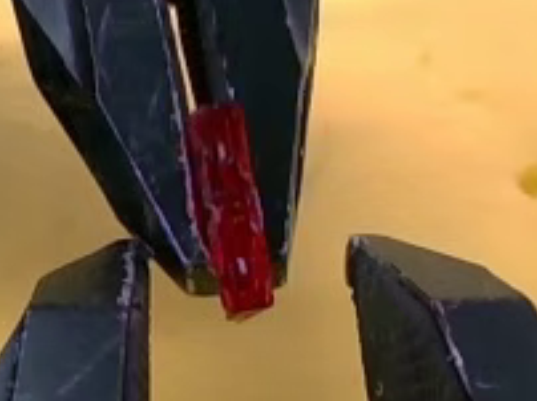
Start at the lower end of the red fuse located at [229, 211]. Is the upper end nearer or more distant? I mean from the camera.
More distant.
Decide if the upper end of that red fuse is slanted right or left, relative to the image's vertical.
Left.
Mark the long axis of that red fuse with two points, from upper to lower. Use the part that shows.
[205, 107] and [254, 316]
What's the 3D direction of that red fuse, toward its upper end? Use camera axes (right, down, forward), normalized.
(-0.21, -0.83, 0.52)
